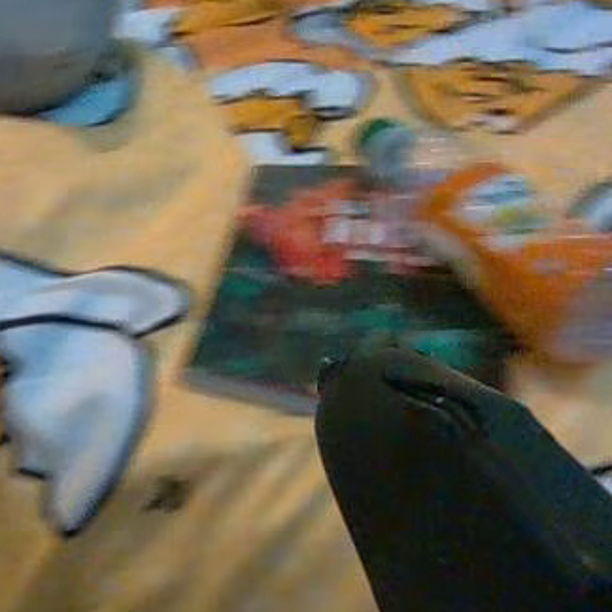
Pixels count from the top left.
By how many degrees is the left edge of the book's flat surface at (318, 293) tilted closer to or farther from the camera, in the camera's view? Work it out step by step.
Normal (right, down, forward): (0.05, -0.76, -0.65)
Result: closer by 5 deg
